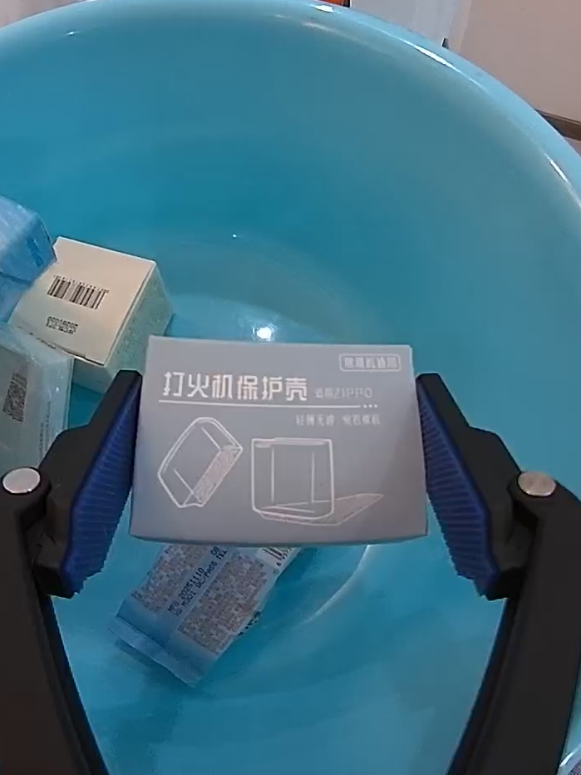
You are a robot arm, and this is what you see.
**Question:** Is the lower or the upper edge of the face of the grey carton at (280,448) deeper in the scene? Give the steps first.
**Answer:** Normal (right, down, forward): (0.09, -0.32, -0.94)
Result: Upper

